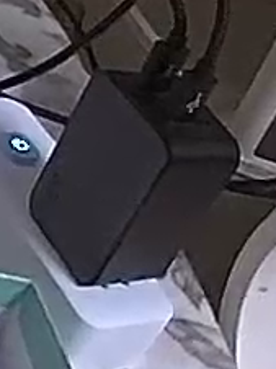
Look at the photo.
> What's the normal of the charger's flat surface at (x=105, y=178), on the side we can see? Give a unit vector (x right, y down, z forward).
(-0.68, 0.07, -0.73)
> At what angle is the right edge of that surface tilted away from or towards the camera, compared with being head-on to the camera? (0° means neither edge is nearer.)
towards by 45°
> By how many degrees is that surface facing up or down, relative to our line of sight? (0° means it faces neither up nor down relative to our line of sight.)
down by 5°
